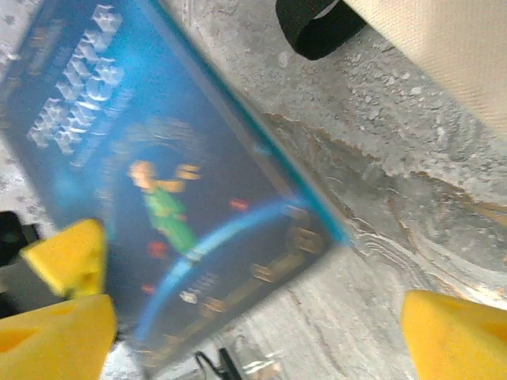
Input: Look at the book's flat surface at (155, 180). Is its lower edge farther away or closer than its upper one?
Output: Farther away
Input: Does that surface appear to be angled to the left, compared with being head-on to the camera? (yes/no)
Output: Yes
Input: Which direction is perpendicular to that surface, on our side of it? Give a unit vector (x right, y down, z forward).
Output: [-0.48, 0.13, -0.87]
